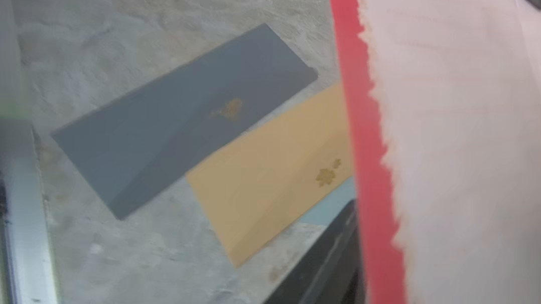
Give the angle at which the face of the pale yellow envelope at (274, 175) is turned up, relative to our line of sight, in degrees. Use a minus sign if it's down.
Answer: 18
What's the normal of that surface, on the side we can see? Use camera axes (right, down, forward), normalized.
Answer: [-0.03, -0.36, -0.93]
